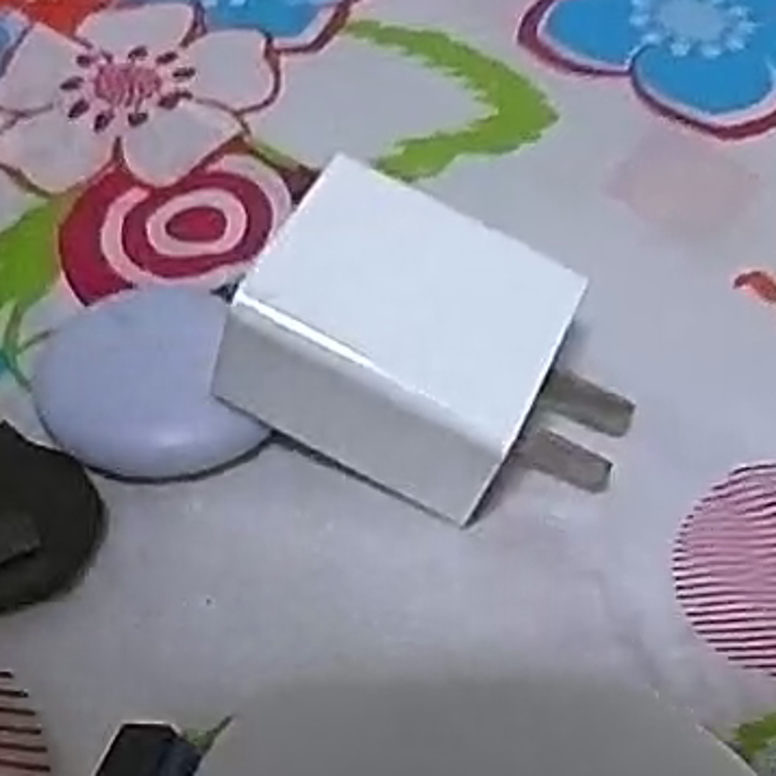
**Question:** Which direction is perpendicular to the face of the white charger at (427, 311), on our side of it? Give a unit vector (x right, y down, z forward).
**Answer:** x=0.24, y=-0.55, z=-0.80

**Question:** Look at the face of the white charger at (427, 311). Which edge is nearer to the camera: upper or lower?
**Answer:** Lower

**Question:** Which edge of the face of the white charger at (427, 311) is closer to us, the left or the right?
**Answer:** Left

